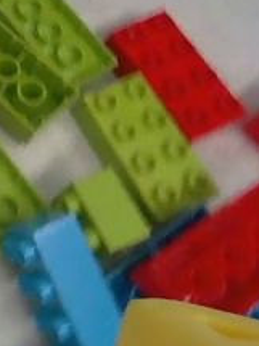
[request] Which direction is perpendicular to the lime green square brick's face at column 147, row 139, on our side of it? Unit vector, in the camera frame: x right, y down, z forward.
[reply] x=0.35, y=-0.29, z=-0.89
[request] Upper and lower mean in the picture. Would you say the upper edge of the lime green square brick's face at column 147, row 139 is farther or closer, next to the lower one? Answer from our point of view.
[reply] Farther
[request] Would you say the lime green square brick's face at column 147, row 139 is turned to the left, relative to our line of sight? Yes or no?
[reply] No
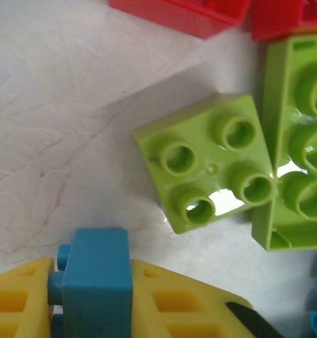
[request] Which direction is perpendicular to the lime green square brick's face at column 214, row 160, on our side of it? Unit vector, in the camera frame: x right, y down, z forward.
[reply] x=0.22, y=0.26, z=-0.94
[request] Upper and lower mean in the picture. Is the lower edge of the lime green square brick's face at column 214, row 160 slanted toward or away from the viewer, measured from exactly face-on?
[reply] Away from the viewer
